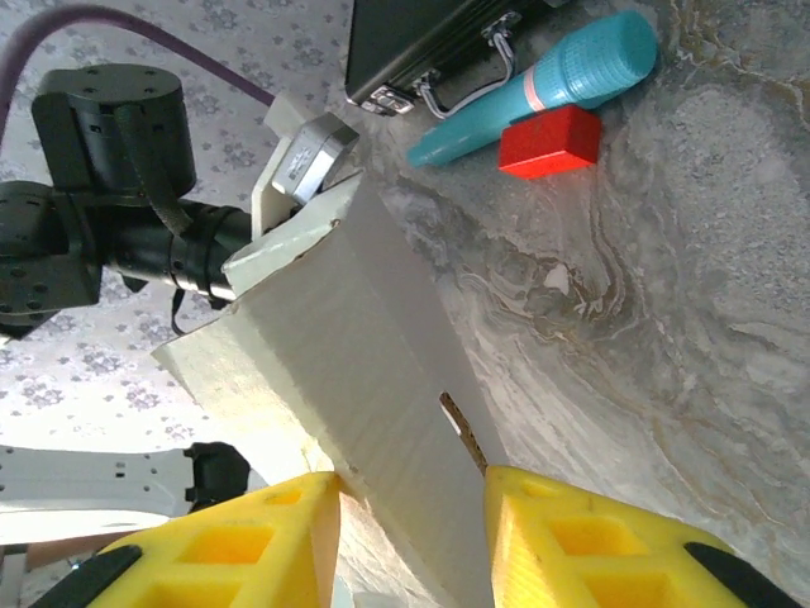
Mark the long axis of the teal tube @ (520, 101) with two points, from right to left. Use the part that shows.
(652, 30) and (409, 162)
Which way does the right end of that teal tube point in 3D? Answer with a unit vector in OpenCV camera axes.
x=0.47, y=-0.01, z=-0.88
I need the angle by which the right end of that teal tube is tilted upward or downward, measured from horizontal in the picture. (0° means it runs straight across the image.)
Up by 28 degrees.
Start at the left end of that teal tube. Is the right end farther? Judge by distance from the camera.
No.
